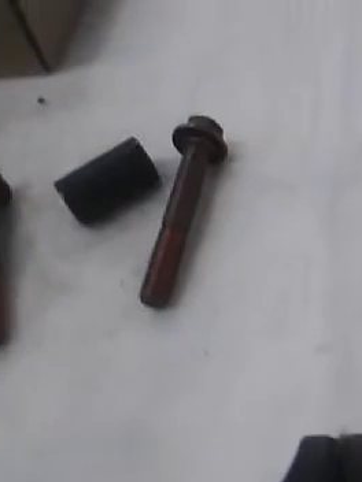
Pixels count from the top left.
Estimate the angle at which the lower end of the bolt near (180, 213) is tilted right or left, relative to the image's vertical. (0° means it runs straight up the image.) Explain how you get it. Ends: lower (151, 307); upper (209, 118)
Result: Left by 17°
